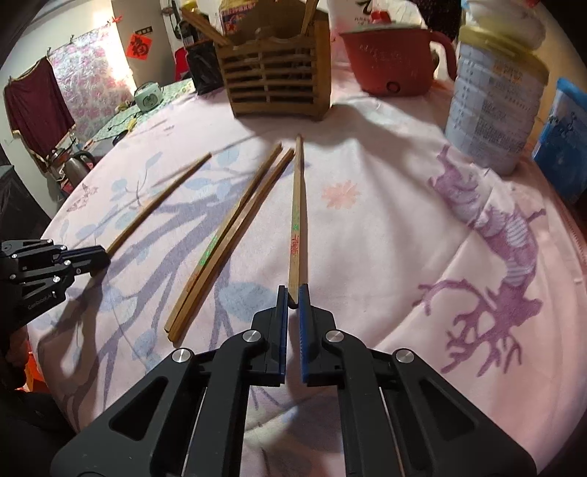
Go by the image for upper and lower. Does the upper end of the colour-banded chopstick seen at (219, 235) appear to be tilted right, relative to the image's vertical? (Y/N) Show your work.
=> Ends: upper (282, 144); lower (165, 330)
Result: Y
